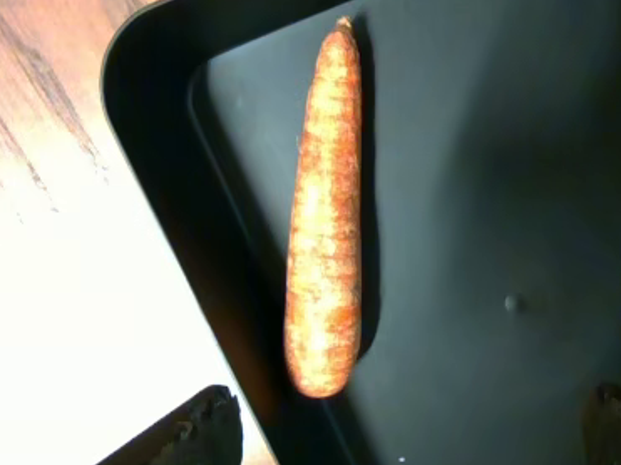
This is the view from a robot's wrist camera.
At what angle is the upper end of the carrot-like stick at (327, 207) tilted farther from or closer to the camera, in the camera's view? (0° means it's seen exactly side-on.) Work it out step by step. Ends: upper (336, 16); lower (319, 397)
Axis, lower to upper (right, down, forward): (0.04, -0.99, -0.10)
Result: closer by 3 deg
